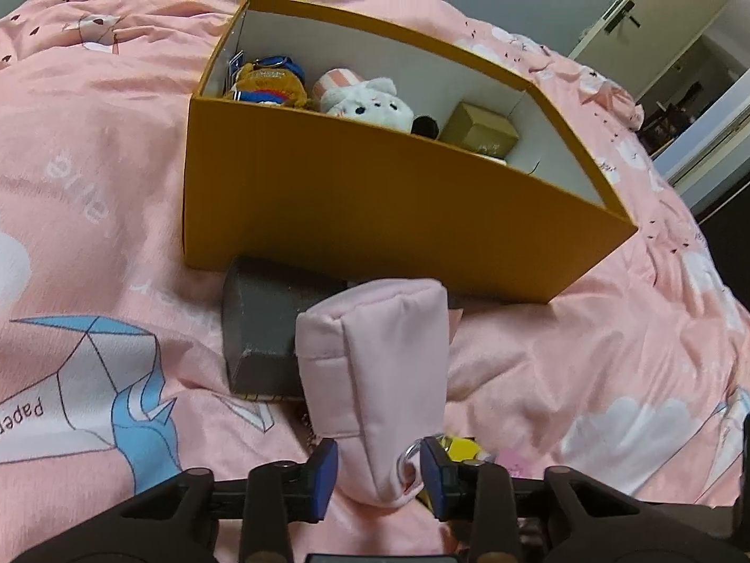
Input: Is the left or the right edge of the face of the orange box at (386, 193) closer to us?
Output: Left
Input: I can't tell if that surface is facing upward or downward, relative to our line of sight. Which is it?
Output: Down
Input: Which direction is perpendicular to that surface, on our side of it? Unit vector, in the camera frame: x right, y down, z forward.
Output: [0.14, 0.81, -0.57]
